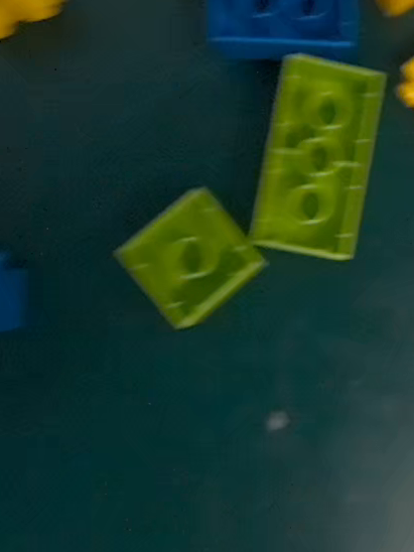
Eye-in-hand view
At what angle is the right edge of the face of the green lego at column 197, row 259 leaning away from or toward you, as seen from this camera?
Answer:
10° toward
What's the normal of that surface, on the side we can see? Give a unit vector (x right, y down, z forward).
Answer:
[-0.17, 0.04, -0.99]
